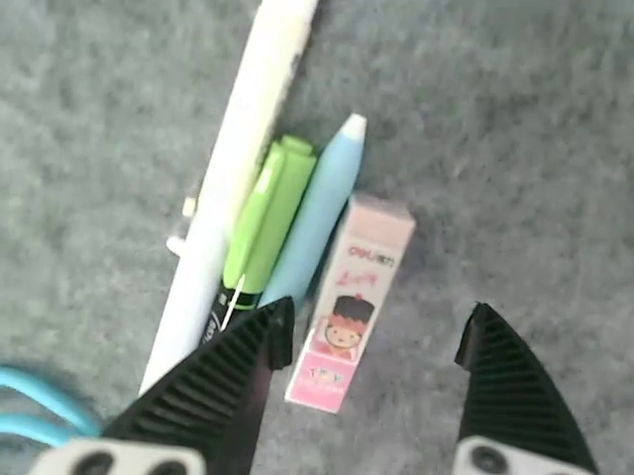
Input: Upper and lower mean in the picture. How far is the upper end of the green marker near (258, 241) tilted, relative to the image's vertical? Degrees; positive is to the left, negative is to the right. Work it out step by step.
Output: Ends: upper (301, 139); lower (212, 346)
Result: -23
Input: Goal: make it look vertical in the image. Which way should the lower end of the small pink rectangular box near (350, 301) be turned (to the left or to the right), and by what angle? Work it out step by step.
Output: Ends: lower (311, 410); upper (387, 199)
Result: Turn it right by 20°.
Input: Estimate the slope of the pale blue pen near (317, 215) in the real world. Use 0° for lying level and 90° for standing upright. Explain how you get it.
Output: Ends: lower (277, 313); upper (359, 115)
Axis, upper to lower (right, down, forward): x=-0.37, y=0.90, z=0.22
Up: x=-0.01, y=0.25, z=-0.97
Result: 1°.
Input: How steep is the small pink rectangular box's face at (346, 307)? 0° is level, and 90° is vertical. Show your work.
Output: Normal (right, down, forward): x=0.01, y=0.31, z=-0.95
Up: x=-0.01, y=0.25, z=-0.97
Result: 4°.
